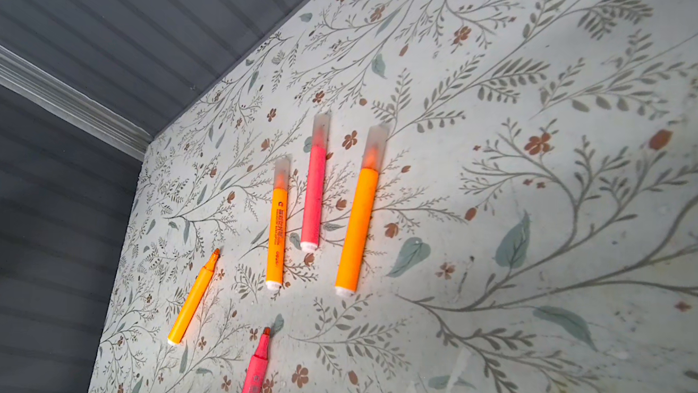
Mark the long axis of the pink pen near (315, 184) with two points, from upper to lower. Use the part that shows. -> (322, 113) and (308, 252)
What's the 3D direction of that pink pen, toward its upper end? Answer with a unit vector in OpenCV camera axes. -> (0.05, -0.89, 0.45)
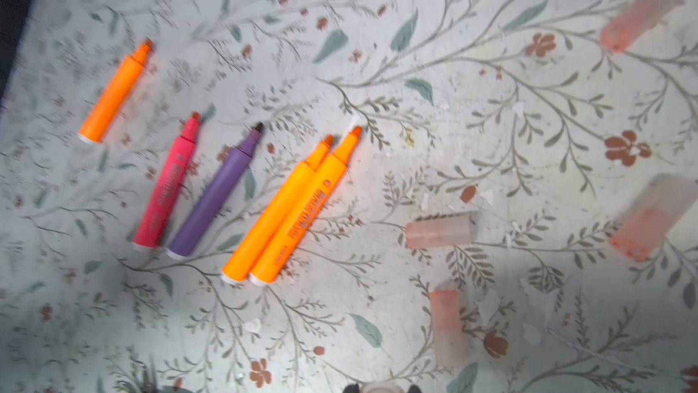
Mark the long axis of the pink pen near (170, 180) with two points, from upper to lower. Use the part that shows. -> (197, 112) and (141, 250)
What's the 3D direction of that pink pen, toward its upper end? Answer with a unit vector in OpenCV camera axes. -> (0.36, -0.92, 0.18)
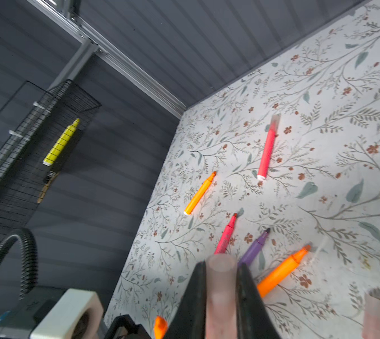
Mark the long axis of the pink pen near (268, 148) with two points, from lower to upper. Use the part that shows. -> (260, 180) and (276, 114)
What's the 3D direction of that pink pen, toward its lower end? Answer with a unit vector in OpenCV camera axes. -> (-0.35, 0.90, -0.27)
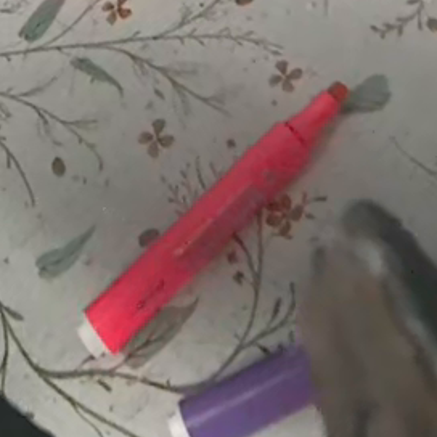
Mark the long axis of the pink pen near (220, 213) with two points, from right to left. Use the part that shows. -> (347, 87) and (88, 344)
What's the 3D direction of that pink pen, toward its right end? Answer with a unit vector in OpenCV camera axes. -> (0.76, -0.65, 0.06)
